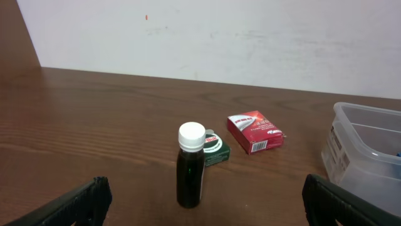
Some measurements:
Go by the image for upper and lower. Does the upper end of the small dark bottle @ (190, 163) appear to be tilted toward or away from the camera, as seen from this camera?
Toward.

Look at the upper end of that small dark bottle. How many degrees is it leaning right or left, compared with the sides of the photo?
Right by 3 deg.

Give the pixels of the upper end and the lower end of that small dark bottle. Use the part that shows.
(193, 122) and (188, 207)

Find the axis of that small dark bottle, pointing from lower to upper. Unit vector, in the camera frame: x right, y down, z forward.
x=0.07, y=-0.91, z=-0.41

